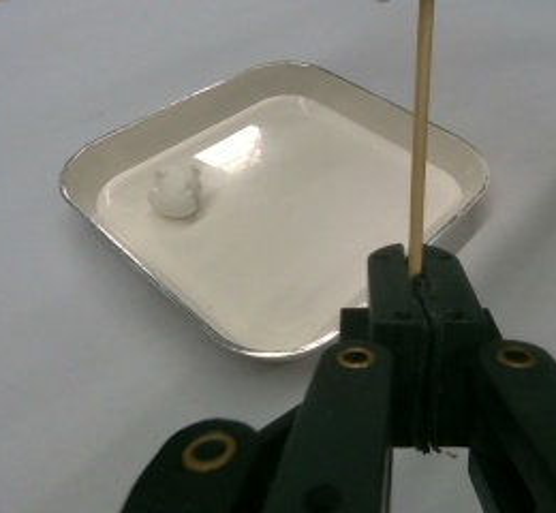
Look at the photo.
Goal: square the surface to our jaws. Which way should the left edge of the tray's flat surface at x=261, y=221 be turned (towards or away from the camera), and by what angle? Turn it 4 deg away from the camera.
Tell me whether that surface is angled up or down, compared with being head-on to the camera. Up.
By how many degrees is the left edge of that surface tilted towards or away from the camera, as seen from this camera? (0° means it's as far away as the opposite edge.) 7 deg away from the camera.
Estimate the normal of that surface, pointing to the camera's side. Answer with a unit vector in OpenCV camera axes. x=-0.07, y=-0.63, z=-0.77
